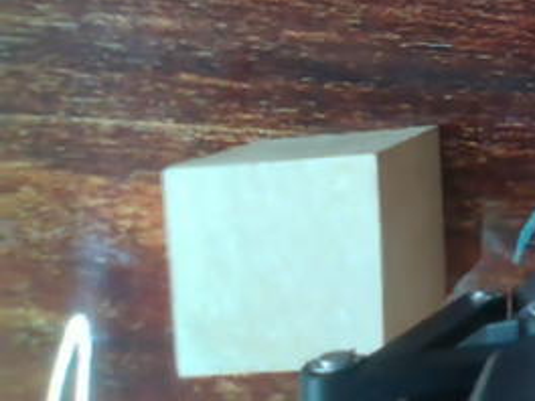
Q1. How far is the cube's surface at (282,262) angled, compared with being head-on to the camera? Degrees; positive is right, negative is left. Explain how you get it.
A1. Normal (right, down, forward): (-0.43, 0.19, -0.88)
Result: -25

